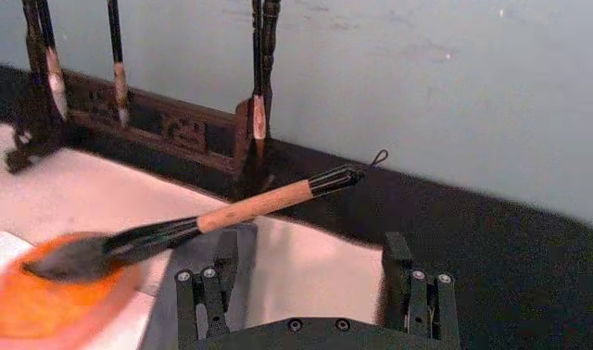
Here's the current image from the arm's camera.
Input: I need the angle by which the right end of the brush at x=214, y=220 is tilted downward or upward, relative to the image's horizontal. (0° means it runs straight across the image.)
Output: upward by 18°
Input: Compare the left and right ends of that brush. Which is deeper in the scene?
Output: the left end
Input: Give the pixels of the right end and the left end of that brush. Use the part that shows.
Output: x=363, y=172 and x=25, y=280
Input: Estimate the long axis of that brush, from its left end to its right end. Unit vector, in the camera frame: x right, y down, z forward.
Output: [0.93, -0.31, -0.21]
